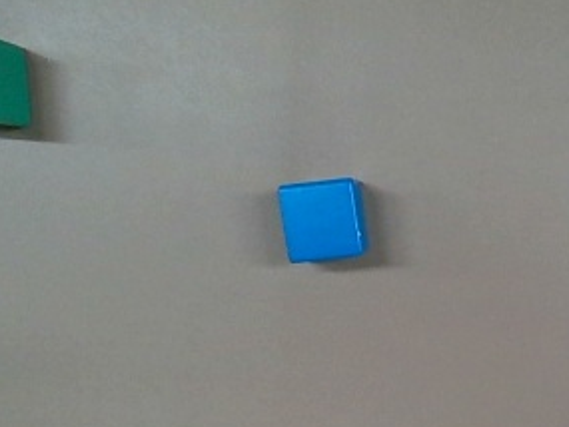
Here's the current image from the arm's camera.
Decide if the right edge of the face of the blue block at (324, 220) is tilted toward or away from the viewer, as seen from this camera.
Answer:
toward
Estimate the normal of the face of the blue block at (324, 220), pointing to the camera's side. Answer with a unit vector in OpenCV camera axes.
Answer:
x=-0.24, y=0.01, z=-0.97
